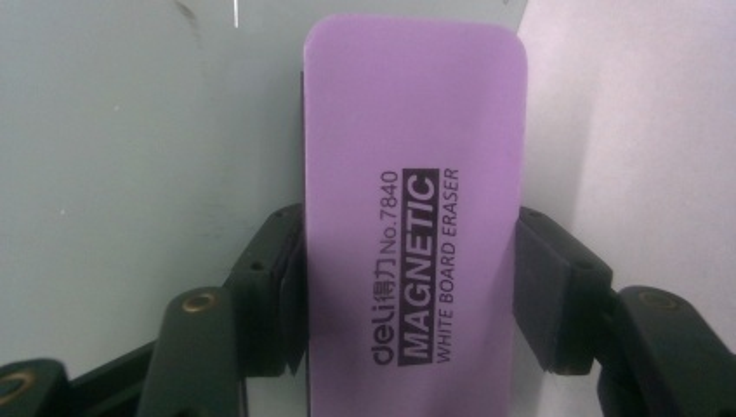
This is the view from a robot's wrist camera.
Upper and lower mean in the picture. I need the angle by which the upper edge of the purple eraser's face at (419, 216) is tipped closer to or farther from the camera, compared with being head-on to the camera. Closer by 5 deg.
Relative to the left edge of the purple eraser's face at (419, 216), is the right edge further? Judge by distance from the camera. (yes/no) Yes.
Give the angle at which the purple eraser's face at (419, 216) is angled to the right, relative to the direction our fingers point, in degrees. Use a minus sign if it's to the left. 7
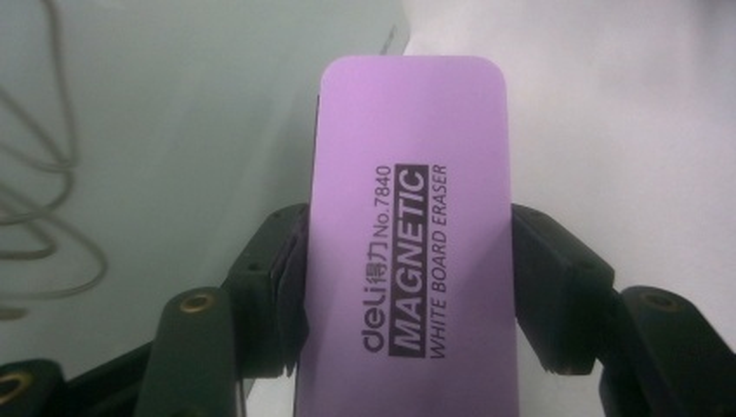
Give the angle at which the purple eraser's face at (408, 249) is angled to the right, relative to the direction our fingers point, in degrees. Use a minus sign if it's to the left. -2
